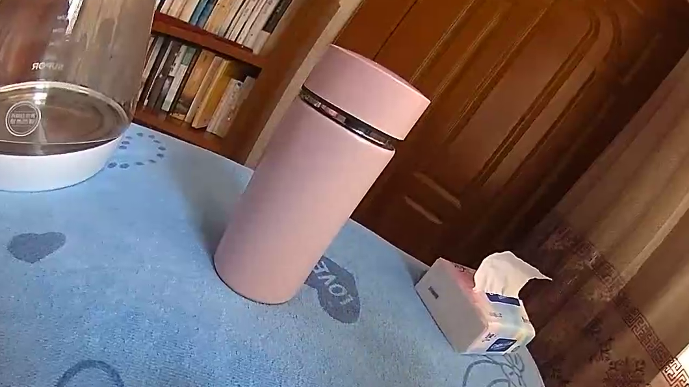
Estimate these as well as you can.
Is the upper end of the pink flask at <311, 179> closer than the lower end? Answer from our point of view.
Yes.
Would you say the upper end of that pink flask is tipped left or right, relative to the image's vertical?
Right.
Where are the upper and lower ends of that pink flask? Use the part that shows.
<386, 69> and <242, 295>
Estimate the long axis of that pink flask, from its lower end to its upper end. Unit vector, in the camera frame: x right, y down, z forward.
(0.53, -0.79, -0.30)
